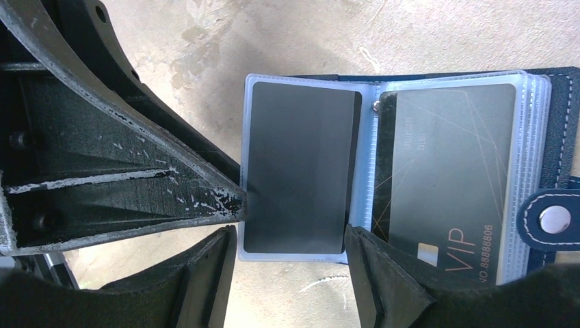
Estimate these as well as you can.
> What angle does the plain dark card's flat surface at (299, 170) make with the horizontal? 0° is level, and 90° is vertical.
34°
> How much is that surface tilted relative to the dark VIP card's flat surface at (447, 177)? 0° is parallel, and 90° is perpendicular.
39°
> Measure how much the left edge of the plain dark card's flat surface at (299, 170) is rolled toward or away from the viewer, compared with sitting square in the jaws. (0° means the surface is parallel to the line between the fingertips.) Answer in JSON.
{"direction": "toward", "degrees": 2}
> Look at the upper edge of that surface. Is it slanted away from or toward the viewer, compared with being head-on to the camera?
Toward
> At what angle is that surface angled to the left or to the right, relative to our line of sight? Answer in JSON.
{"direction": "right", "degrees": 3}
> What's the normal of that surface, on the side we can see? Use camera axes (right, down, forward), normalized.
(0.02, 0.12, -0.99)
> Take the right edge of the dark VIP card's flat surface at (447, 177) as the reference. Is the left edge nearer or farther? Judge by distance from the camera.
Farther
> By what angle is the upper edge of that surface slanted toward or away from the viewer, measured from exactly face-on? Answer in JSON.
{"direction": "toward", "degrees": 3}
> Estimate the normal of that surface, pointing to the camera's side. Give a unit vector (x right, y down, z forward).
(-0.61, 0.02, -0.79)
